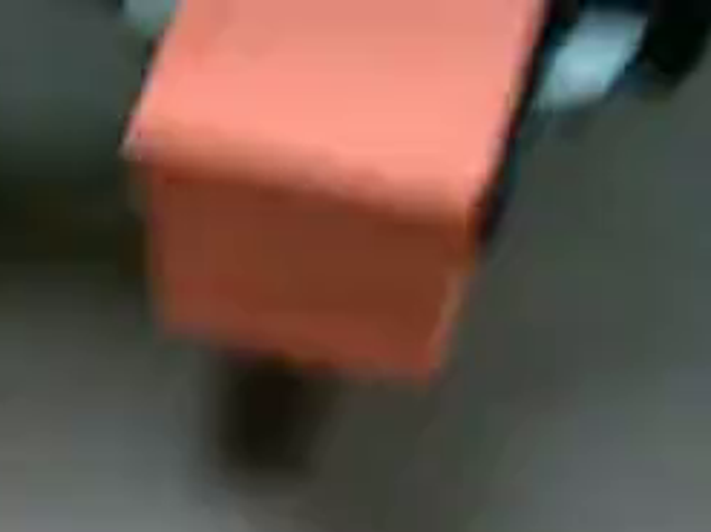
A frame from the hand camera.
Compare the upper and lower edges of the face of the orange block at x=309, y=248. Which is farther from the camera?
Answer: The lower edge.
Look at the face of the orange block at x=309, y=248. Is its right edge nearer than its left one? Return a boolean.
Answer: True
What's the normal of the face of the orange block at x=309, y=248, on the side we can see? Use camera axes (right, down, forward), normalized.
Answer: (-0.23, 0.69, -0.69)
